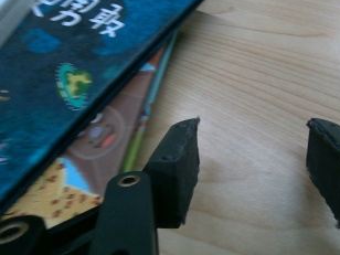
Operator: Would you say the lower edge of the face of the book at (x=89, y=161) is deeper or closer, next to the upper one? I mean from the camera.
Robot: closer
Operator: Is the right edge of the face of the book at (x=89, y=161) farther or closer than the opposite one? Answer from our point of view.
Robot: closer
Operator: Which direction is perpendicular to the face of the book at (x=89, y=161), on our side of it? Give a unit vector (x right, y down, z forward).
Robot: [-0.31, -0.45, -0.84]
